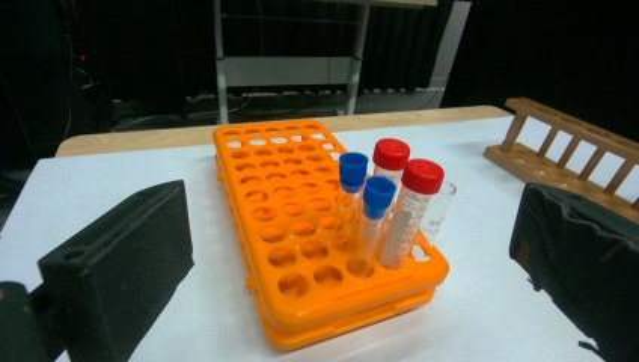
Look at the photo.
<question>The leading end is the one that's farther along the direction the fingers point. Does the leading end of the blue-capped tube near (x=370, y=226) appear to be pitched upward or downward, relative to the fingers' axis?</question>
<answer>down</answer>
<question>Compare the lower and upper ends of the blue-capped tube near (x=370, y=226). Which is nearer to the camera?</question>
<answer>upper</answer>
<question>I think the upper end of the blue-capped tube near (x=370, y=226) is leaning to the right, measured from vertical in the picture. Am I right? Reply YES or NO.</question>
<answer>YES</answer>
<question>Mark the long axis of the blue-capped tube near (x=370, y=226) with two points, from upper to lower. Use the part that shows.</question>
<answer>(x=382, y=176) and (x=359, y=276)</answer>
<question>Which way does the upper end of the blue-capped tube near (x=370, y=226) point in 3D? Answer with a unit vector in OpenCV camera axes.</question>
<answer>x=0.08, y=-0.81, z=-0.59</answer>
